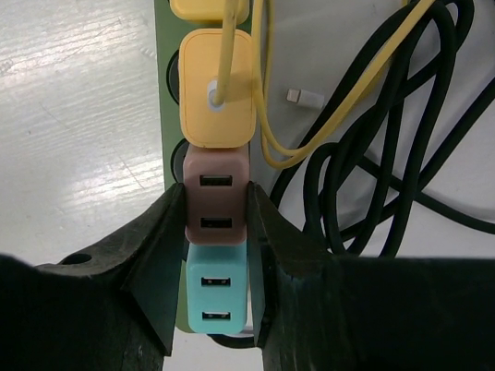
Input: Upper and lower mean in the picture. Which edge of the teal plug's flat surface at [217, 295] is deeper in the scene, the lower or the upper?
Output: The lower edge.
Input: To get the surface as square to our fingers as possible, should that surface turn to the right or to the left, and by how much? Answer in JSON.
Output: {"turn": "left", "degrees": 3}
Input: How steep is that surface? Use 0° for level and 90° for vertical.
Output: 2°.
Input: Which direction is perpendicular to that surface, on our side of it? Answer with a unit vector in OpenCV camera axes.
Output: x=0.08, y=0.38, z=-0.92
